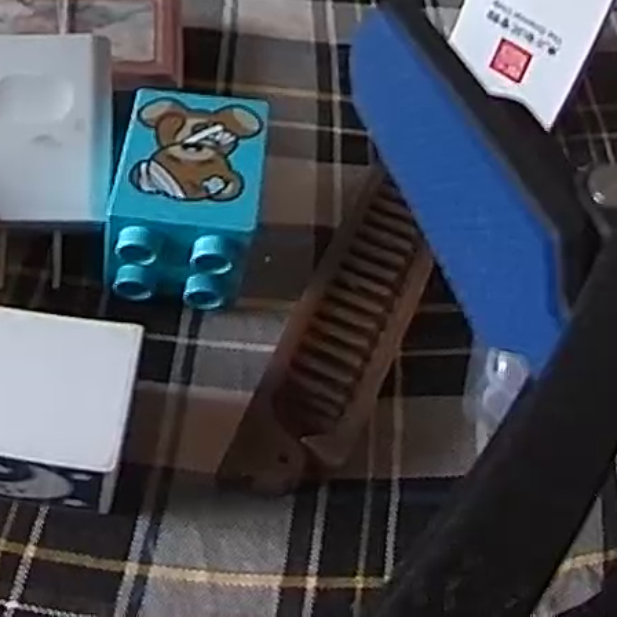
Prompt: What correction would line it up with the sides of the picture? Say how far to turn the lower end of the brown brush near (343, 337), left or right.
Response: turn it right by 22 deg

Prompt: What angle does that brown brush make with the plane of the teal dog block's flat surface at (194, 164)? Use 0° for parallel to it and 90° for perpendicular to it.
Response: 2 deg

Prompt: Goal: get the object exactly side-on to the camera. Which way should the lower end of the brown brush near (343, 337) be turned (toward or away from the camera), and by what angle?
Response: turn it away from the camera by 28 deg

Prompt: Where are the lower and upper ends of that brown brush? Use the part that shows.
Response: (269, 495) and (402, 172)

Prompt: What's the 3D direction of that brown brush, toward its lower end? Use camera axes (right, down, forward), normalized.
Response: [-0.31, 0.83, -0.47]

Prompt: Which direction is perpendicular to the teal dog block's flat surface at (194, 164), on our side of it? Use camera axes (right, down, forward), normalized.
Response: [0.18, -0.47, -0.87]

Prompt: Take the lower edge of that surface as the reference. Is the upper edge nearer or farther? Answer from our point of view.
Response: farther

